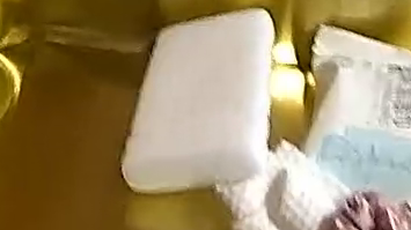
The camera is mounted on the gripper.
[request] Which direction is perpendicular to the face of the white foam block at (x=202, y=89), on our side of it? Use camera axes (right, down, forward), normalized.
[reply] (-0.27, -0.68, -0.68)
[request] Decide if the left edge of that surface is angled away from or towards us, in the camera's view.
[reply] away from us
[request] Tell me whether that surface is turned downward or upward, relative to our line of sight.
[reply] upward
